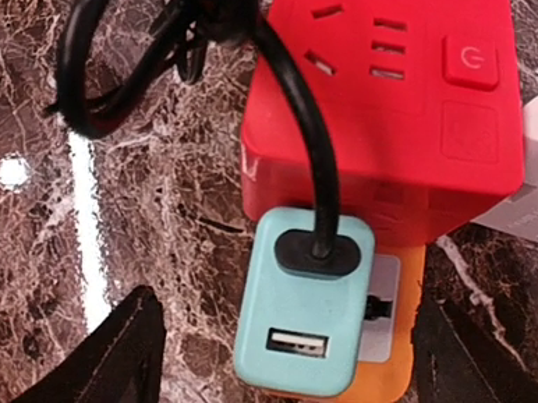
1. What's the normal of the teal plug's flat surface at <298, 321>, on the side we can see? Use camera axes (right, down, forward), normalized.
[-0.04, -0.20, -0.98]
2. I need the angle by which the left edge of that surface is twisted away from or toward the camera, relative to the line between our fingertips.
0 deg.
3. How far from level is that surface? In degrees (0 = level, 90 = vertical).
2 deg.
